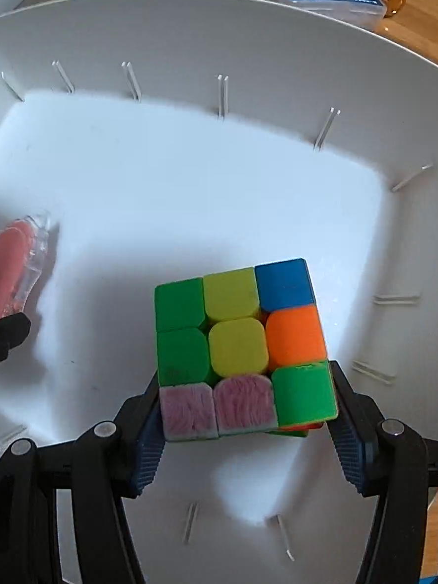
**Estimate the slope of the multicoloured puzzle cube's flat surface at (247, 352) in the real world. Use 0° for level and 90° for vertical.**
18°

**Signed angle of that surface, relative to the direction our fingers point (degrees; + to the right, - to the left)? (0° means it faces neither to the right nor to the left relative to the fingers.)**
-7

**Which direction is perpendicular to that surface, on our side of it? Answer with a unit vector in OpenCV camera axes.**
x=-0.19, y=-0.33, z=-0.93

